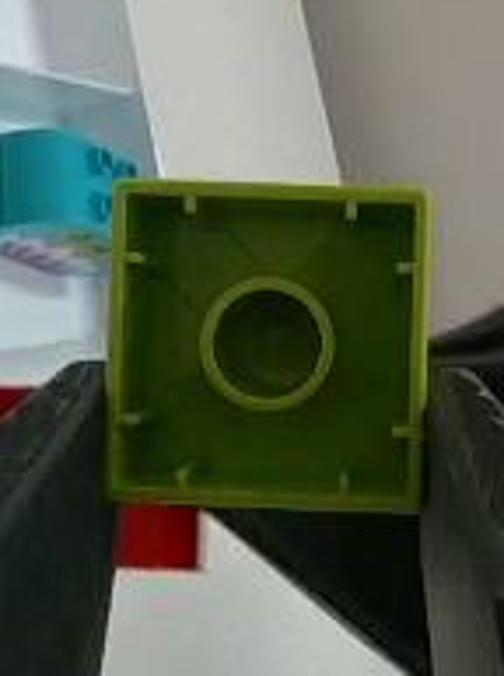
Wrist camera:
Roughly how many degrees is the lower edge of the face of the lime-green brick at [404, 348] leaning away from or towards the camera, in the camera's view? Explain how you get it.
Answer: Normal (right, down, forward): x=-0.13, y=-0.04, z=-0.99
Result: Towards the camera by 2°.
